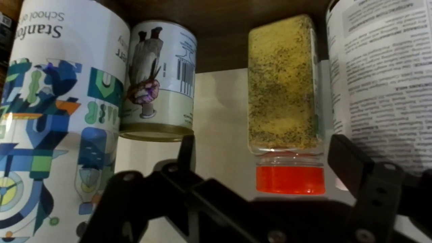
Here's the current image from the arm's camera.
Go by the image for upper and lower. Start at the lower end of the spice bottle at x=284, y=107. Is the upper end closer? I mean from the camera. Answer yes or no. no
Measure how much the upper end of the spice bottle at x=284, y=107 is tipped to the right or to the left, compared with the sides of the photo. 3 deg left
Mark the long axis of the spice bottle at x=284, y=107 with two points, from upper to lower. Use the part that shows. x=279, y=18 and x=288, y=193
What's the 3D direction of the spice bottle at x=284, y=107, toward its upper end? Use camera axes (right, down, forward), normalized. (0.01, -0.98, 0.20)
